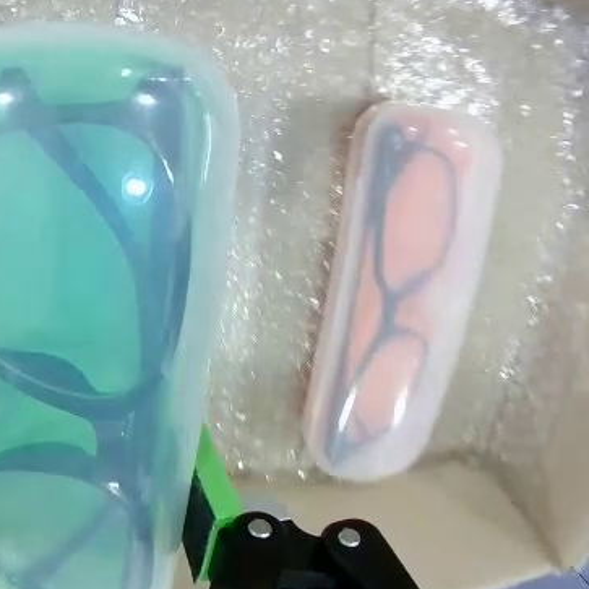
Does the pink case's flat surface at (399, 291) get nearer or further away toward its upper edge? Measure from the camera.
nearer
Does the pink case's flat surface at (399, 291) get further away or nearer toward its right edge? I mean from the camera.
further away
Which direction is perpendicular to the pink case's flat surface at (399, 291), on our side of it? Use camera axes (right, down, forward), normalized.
x=0.33, y=0.35, z=-0.88
